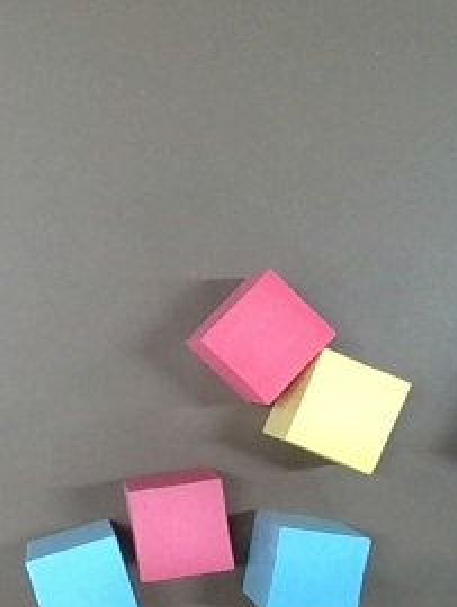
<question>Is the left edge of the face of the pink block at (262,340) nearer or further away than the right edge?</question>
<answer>nearer</answer>
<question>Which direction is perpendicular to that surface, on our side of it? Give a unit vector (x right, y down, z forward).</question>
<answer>(0.21, -0.05, -0.98)</answer>
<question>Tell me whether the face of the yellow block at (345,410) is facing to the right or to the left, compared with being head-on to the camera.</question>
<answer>right</answer>
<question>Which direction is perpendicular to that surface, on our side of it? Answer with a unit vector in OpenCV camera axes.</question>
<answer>(0.22, -0.06, -0.97)</answer>
